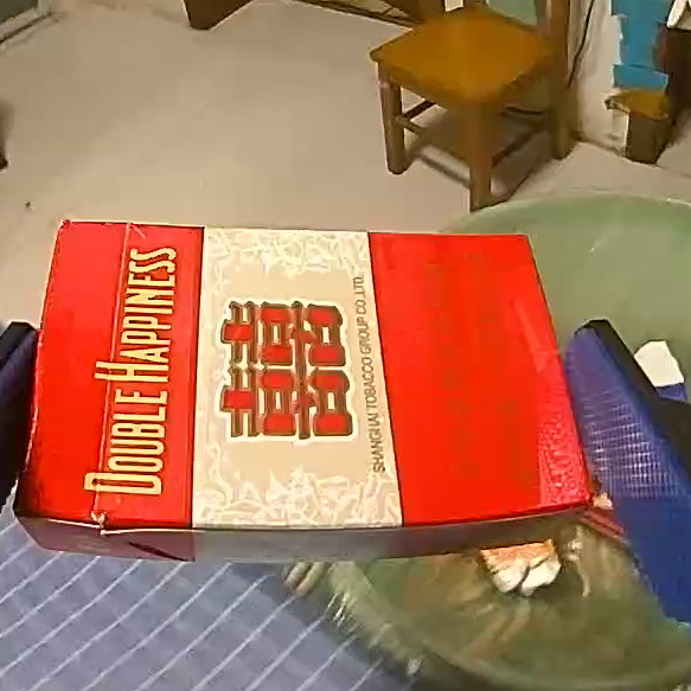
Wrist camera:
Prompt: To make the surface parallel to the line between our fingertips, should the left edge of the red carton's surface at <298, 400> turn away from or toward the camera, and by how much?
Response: Turn it away from the camera by 5 degrees.

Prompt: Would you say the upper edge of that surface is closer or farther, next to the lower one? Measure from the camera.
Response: Farther.

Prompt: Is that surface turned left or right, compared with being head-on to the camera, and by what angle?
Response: Right by 6 degrees.

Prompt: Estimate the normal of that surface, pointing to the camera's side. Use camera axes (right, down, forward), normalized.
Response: x=0.15, y=-0.48, z=-0.87

